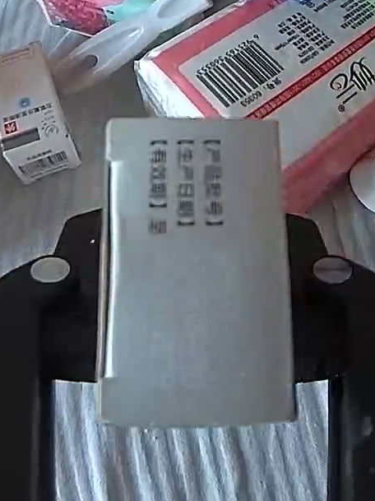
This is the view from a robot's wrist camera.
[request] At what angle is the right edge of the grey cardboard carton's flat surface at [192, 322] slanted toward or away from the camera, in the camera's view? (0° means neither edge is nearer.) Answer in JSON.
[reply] {"direction": "toward", "degrees": 1}
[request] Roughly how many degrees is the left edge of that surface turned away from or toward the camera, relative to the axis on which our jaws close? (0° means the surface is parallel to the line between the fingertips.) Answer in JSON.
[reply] {"direction": "away", "degrees": 3}
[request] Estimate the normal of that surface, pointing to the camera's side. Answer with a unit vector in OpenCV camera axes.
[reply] x=-0.03, y=-0.23, z=-0.97
